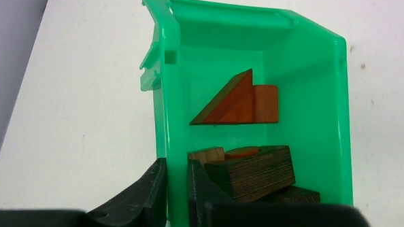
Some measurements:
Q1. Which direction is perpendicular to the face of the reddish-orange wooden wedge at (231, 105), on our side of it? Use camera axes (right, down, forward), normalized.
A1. (0.21, 0.01, -0.98)

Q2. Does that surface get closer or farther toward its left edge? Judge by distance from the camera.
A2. closer

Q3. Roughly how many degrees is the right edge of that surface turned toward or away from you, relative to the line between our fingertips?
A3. away by 9°

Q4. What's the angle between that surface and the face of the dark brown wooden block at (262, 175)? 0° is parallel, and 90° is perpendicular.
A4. 25°

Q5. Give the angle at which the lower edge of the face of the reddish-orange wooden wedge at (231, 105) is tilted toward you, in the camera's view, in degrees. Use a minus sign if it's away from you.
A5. 1

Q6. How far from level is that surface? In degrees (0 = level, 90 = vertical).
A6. 35°

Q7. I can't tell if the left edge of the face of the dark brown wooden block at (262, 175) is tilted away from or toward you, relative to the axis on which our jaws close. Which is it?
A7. toward

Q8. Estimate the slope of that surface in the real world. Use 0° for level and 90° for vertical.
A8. 47°

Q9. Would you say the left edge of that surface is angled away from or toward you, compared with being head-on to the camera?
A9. toward

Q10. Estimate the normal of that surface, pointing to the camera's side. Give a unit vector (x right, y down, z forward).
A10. (0.52, -0.23, -0.82)

